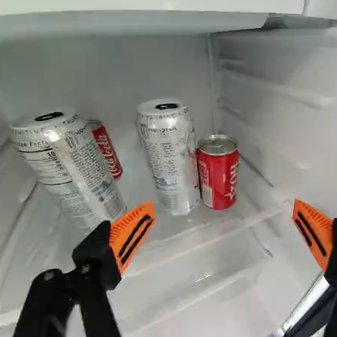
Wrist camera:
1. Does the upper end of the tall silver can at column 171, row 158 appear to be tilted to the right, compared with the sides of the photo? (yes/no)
No
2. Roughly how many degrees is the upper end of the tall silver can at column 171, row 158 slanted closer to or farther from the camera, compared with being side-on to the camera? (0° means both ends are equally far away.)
Closer to the camera by 31°
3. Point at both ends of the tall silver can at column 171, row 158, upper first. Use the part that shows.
column 157, row 99 and column 185, row 214
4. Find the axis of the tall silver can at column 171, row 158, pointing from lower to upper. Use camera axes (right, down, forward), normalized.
[-0.21, -0.83, -0.51]
